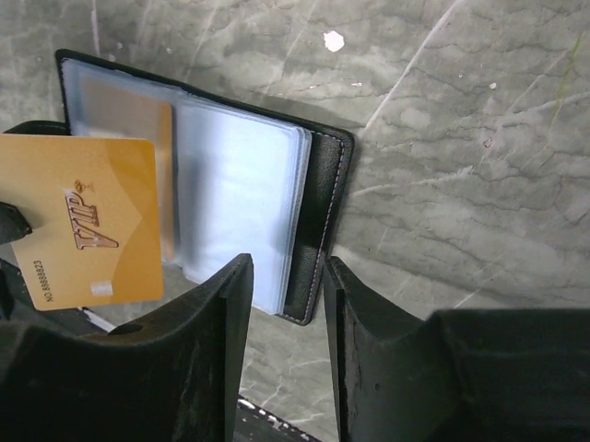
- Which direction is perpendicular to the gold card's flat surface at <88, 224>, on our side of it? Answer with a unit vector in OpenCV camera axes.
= [0.26, 0.60, -0.76]
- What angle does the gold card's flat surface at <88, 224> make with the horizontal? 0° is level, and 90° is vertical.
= 42°
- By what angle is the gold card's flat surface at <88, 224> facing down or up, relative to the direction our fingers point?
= up by 12°
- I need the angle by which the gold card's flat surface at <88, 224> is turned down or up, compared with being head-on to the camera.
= down by 38°
